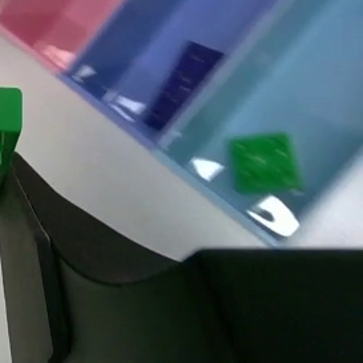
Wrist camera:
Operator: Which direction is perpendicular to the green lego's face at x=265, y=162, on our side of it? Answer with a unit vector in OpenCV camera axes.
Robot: (-0.33, -0.09, -0.94)
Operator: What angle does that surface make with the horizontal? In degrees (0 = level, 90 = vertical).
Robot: 10 degrees
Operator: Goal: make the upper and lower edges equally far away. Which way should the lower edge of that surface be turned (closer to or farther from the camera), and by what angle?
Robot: turn it 7 degrees farther from the camera
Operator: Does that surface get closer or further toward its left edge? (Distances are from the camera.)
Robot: further
